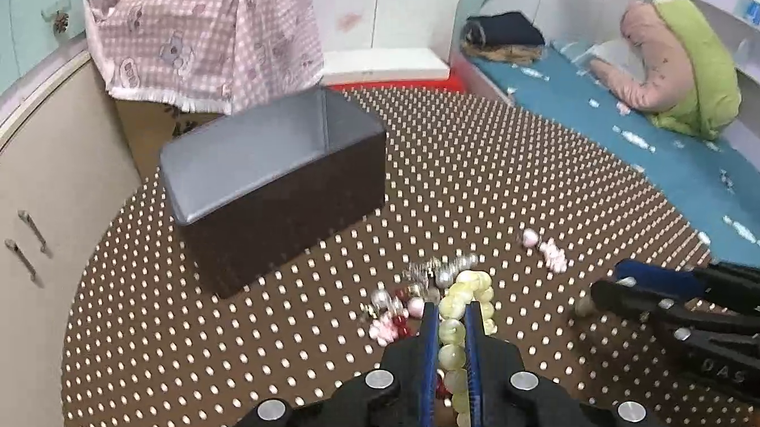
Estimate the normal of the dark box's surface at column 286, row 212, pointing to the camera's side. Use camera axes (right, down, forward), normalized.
(0.62, 0.55, -0.56)

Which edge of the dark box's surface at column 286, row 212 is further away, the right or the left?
The right edge

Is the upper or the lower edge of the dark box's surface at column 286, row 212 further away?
The lower edge

